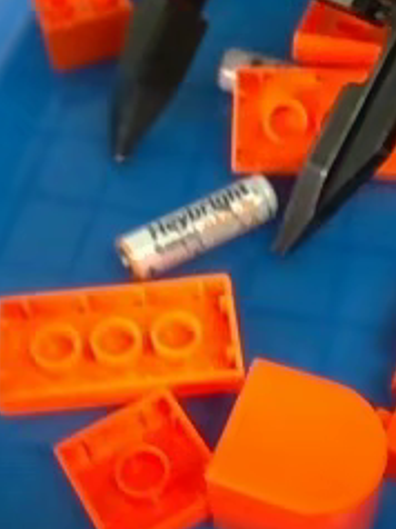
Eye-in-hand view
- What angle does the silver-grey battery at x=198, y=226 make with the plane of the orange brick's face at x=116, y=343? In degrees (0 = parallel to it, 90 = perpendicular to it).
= 4 degrees
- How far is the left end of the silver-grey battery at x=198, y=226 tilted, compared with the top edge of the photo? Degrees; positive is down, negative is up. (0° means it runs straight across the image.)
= 27
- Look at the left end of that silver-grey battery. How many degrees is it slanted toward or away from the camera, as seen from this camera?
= toward the camera by 18 degrees
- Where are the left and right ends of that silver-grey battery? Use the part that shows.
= x=124, y=265 and x=273, y=187
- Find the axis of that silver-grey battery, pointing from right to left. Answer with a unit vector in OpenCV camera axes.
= [-0.84, 0.45, -0.29]
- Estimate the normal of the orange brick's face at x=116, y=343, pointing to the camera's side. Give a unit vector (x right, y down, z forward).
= [-0.08, -0.54, -0.84]
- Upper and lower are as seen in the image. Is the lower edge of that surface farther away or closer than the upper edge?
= closer
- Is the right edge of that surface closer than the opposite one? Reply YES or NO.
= YES
